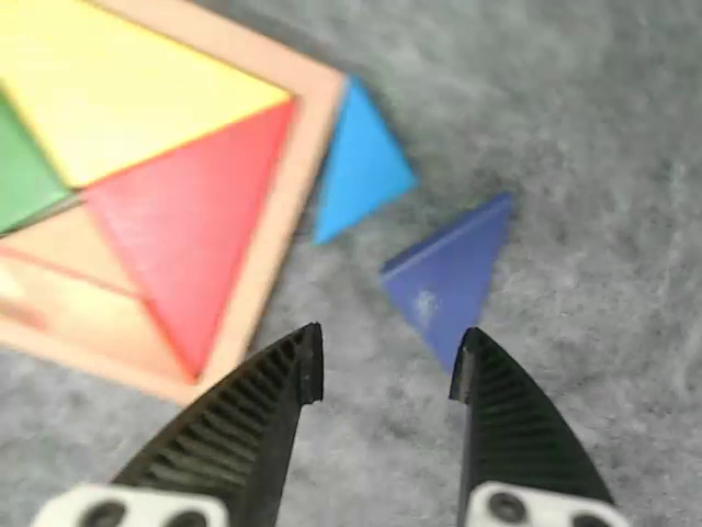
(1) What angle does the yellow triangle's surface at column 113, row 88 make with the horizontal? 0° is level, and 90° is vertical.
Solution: 1 degree.
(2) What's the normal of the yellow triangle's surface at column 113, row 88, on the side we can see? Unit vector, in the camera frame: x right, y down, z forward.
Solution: (-0.04, 0.36, -0.93)
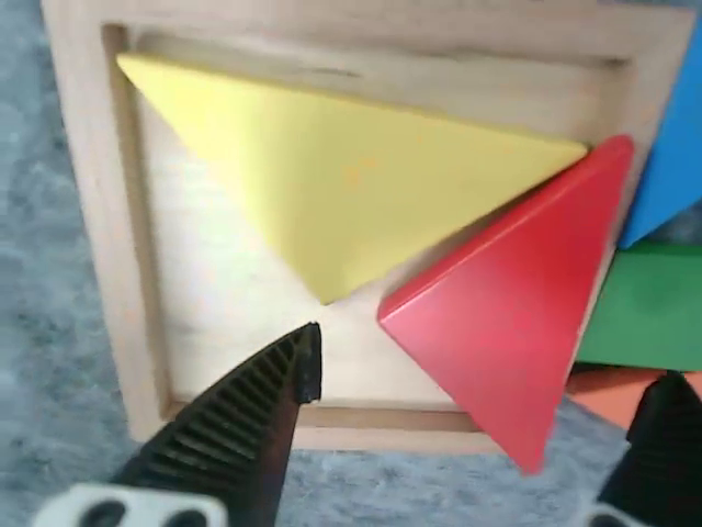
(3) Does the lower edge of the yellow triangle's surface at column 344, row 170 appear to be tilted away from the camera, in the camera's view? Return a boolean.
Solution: True
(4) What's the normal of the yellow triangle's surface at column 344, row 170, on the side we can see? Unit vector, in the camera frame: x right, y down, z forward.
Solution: (-0.04, 0.51, -0.86)
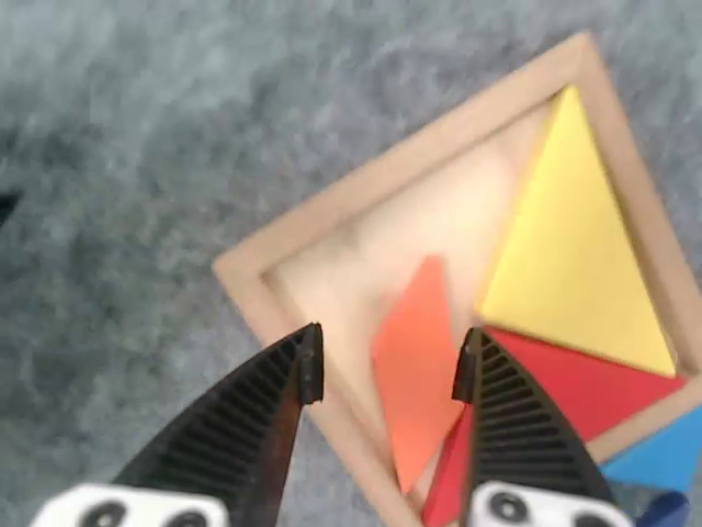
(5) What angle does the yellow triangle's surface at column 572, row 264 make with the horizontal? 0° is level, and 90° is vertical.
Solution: 2 degrees.
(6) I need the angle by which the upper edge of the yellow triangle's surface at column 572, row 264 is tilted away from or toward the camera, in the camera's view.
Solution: 11 degrees toward.
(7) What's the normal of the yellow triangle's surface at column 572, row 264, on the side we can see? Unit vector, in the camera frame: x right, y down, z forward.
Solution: (0.07, 0.17, -0.98)
